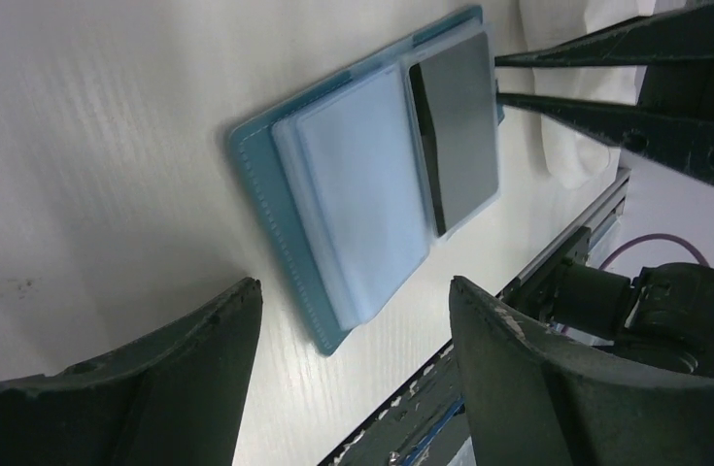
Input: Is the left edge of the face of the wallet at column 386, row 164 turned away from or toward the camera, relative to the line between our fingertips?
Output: toward
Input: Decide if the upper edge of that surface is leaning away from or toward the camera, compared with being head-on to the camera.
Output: toward
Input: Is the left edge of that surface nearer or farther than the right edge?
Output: nearer
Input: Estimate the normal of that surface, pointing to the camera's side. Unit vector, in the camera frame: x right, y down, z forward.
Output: (0.69, 0.24, -0.69)
